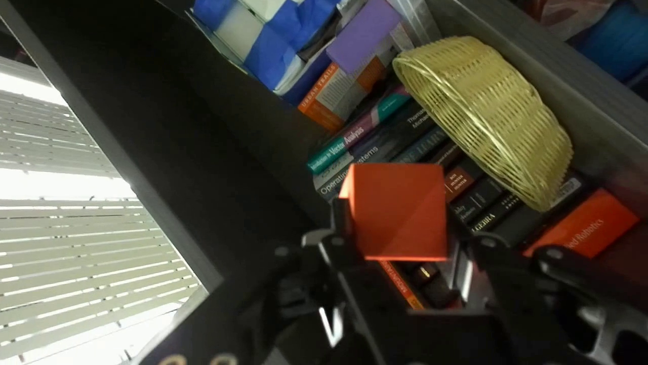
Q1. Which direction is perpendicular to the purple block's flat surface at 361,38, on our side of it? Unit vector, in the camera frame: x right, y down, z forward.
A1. (-0.03, 0.26, -0.96)

